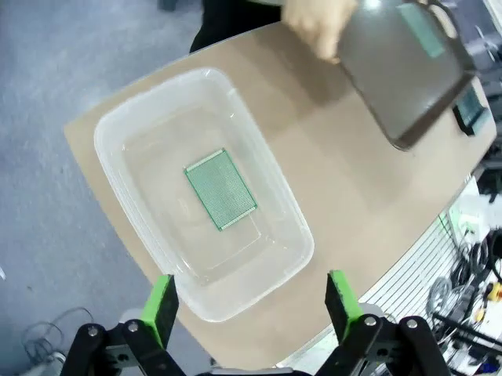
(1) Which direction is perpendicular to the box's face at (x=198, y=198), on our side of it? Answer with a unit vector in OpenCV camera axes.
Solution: (0.27, 0.01, -0.96)
